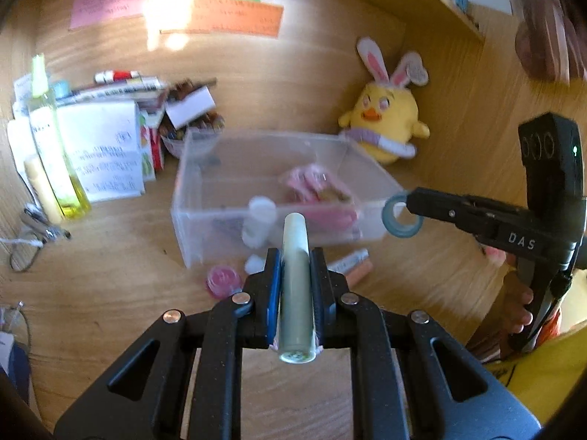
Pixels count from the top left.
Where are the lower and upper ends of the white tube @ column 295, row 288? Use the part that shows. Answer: column 296, row 363 and column 295, row 213
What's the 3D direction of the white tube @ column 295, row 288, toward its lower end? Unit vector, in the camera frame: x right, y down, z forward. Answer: x=0.00, y=0.55, z=-0.83
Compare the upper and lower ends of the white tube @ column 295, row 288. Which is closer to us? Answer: Lower
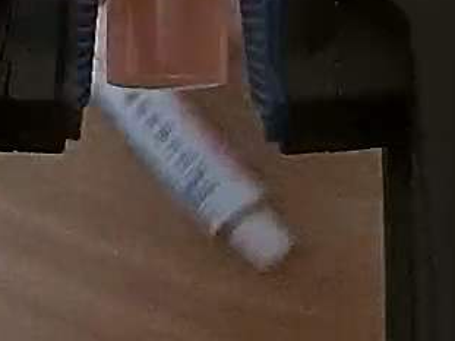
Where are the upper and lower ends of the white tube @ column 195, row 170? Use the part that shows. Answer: column 108, row 74 and column 286, row 261
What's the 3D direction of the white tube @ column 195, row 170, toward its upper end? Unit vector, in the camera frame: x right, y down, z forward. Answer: x=-0.64, y=-0.72, z=0.26
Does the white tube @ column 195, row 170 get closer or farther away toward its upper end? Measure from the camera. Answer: Farther away
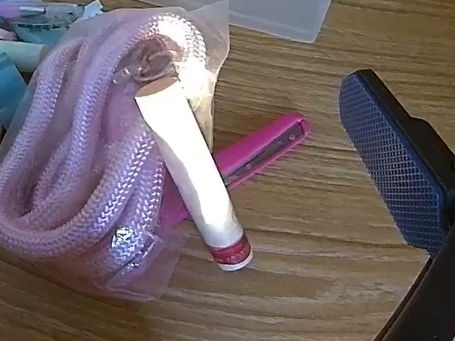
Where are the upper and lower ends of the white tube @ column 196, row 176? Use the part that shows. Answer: column 156, row 81 and column 237, row 269
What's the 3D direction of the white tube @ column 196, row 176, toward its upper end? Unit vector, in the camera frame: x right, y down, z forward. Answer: x=-0.33, y=-0.84, z=-0.44
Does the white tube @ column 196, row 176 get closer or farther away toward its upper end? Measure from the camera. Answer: Closer
